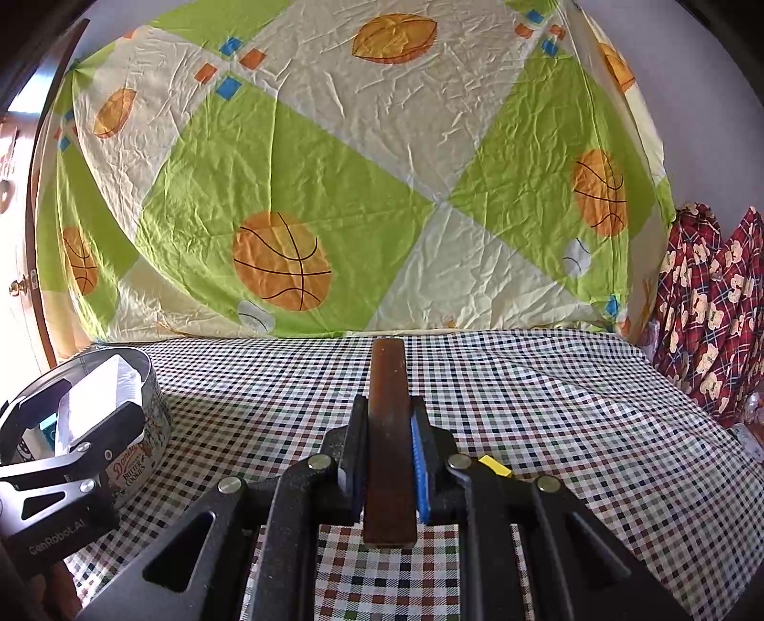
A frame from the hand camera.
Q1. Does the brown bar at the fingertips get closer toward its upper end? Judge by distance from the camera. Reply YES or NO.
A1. NO

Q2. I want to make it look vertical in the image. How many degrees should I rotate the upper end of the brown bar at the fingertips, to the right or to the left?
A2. Turn it right by 1 deg

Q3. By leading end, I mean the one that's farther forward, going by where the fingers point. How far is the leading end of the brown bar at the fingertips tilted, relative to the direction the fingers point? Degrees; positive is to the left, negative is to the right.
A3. 0

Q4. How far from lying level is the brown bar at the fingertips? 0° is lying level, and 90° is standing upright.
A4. 16 deg

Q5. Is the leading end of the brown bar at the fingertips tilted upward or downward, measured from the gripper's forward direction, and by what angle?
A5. Up by 22 deg

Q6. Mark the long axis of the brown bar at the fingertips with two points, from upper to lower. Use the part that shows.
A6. (389, 338) and (390, 548)

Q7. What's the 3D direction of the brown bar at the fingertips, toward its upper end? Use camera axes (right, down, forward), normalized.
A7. [0.01, -0.55, 0.83]

